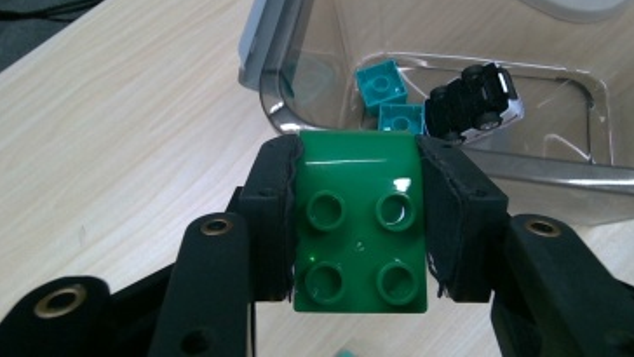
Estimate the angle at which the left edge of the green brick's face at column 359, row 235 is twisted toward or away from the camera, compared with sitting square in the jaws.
0°

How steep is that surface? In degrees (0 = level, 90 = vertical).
16°

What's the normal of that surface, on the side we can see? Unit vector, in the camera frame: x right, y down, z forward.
[-0.02, -0.07, -1.00]

